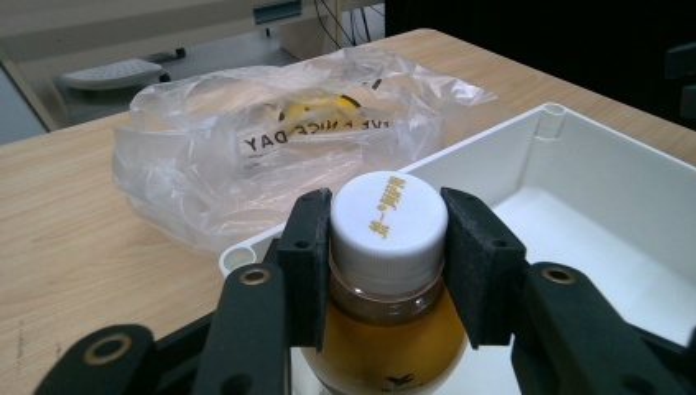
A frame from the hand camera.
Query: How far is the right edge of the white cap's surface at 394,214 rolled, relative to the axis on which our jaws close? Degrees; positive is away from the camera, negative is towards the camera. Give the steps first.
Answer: Normal (right, down, forward): x=0.00, y=-0.77, z=-0.64
Line between the fingertips: x=1.00, y=0.00, z=0.00
Result: 0
